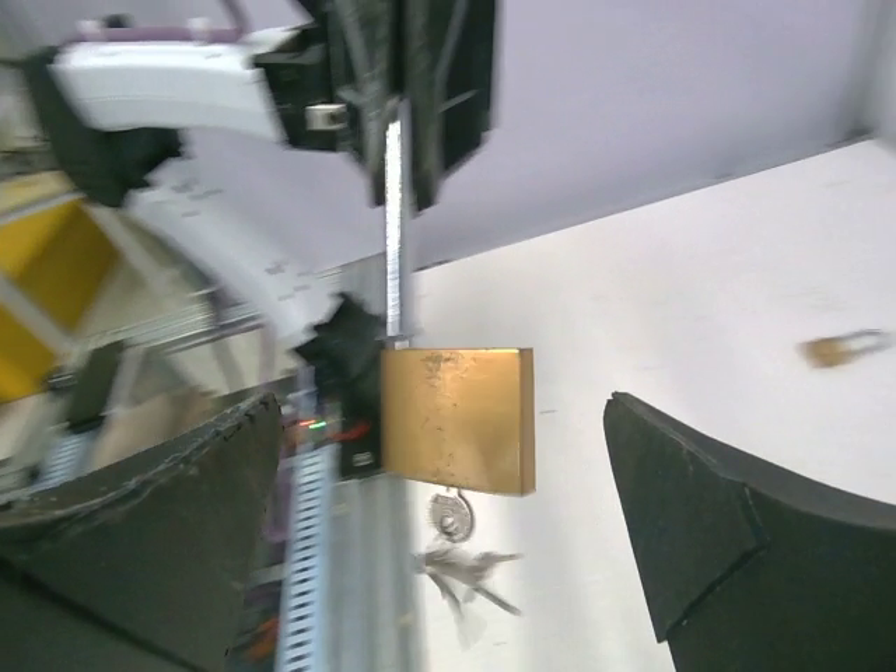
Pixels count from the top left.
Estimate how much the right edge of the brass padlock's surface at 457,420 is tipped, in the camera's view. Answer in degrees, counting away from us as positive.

-20

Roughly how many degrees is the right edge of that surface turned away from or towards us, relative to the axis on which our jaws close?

21 degrees towards

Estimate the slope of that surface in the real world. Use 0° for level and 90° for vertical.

46 degrees

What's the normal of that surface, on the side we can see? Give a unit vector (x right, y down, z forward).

x=-0.36, y=0.03, z=-0.93

